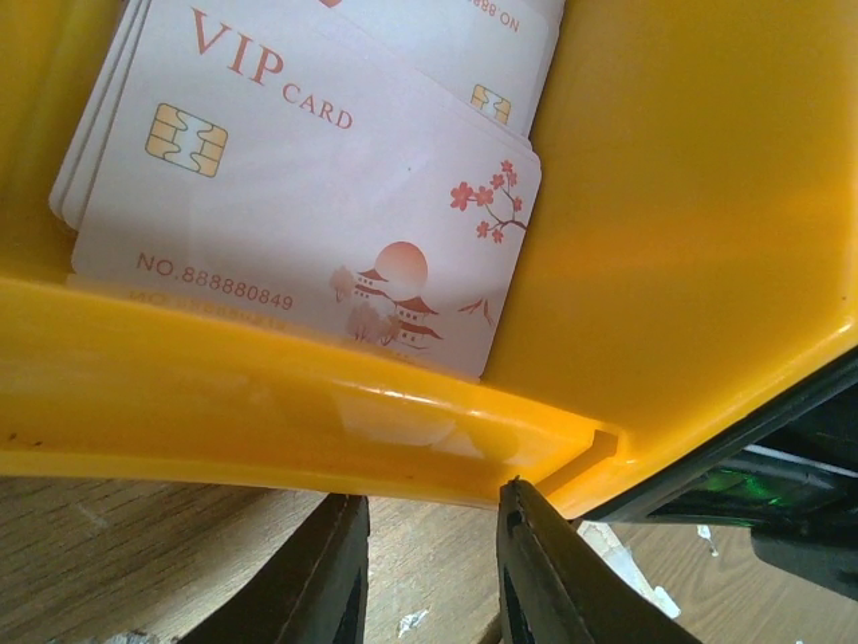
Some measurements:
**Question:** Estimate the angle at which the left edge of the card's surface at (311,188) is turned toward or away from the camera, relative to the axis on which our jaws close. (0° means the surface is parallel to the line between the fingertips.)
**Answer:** Toward the camera by 30°.

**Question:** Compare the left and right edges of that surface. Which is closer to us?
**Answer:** The left edge.

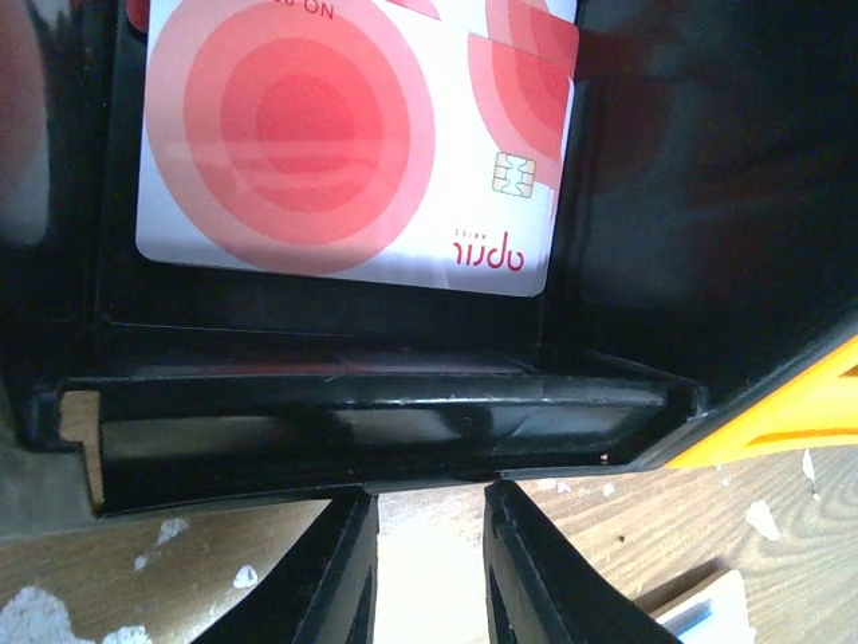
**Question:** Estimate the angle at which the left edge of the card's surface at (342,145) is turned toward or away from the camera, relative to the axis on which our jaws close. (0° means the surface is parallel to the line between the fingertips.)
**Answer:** Toward the camera by 25°.

